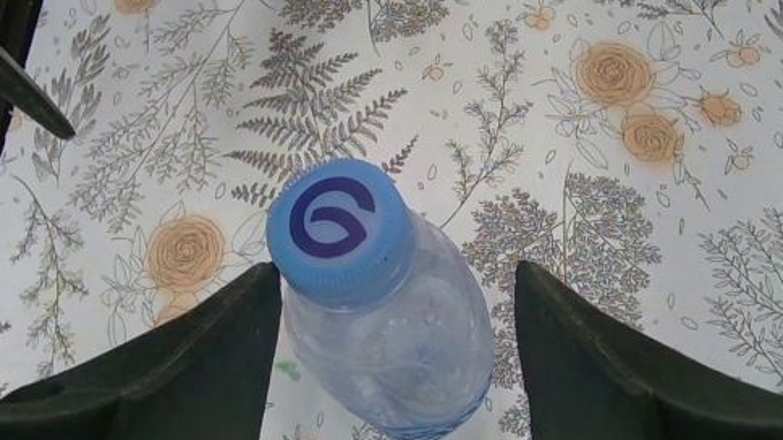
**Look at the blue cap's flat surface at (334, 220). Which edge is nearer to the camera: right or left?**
the right edge

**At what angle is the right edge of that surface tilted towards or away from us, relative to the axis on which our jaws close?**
9 degrees towards us

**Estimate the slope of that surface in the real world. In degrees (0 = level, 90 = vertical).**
7 degrees

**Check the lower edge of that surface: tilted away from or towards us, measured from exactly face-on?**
towards us

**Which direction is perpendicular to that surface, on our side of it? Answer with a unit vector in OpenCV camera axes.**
[-0.17, -0.44, -0.88]

